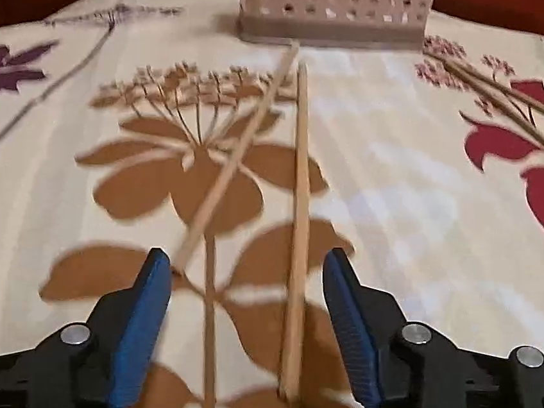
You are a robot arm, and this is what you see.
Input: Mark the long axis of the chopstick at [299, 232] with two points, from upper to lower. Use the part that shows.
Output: [303, 61] and [289, 401]
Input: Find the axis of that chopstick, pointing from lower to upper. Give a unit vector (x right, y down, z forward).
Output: (0.08, -0.70, 0.71)
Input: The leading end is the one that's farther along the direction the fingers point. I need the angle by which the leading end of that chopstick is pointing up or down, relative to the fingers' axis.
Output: up by 23°
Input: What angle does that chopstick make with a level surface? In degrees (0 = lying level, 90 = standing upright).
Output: 0°
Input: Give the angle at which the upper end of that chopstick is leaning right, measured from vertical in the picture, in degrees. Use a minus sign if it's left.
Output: 2
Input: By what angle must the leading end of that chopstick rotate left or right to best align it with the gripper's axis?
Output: turn it left by 8°
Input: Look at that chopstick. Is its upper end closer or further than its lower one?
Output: further
